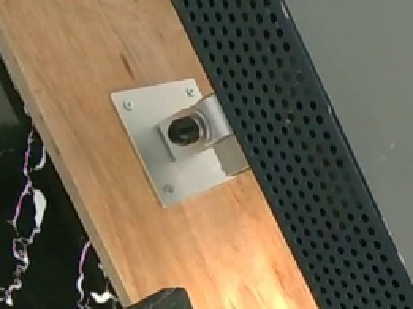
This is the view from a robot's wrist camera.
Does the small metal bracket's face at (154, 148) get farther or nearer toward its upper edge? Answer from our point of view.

Farther

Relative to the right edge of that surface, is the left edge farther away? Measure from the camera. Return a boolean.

False

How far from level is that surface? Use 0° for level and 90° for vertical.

2°

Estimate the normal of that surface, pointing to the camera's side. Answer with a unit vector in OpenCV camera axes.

(0.65, -0.34, -0.68)

